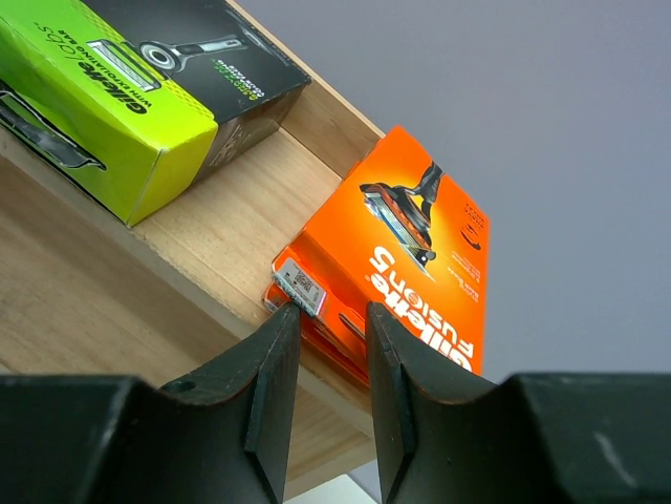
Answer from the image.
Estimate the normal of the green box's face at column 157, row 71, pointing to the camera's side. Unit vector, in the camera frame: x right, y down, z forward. [0.57, -0.57, -0.59]
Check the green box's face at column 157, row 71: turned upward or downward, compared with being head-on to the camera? Upward
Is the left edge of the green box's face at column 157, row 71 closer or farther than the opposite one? Closer
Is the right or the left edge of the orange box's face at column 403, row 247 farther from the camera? The right edge
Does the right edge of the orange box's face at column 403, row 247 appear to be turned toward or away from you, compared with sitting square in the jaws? Away from me
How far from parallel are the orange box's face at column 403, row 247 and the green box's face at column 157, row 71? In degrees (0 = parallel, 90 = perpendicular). 3°
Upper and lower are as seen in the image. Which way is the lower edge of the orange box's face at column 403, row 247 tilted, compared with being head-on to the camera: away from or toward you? Toward me
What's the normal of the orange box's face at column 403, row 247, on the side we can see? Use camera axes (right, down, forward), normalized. [0.56, -0.55, -0.62]
